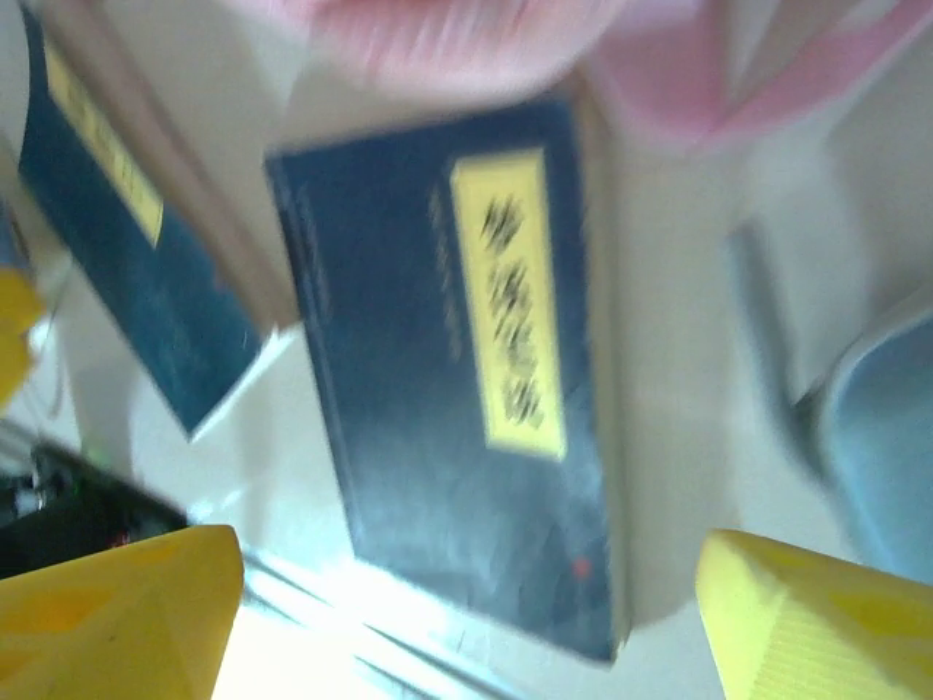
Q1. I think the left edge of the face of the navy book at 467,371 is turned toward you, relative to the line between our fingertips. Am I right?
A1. Nope

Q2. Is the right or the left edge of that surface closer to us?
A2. Right

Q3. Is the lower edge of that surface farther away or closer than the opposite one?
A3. Farther away

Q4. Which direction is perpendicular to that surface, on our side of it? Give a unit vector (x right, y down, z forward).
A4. x=-0.57, y=0.33, z=-0.76

